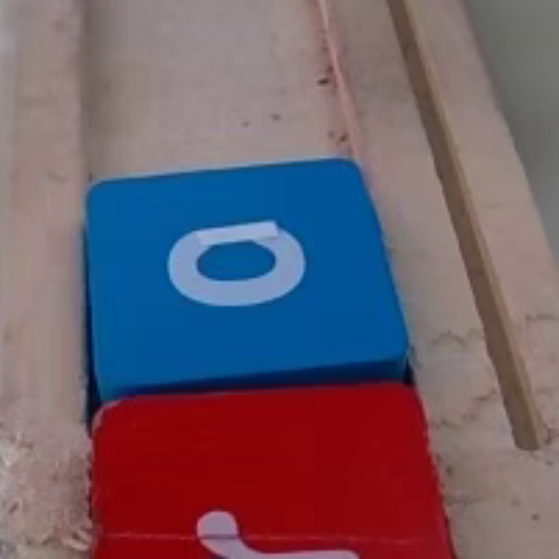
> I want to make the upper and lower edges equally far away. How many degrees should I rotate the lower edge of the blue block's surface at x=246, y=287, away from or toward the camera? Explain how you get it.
Normal (right, down, forward): x=0.02, y=-0.76, z=-0.65
Result: Turn it away from the camera by 49 degrees
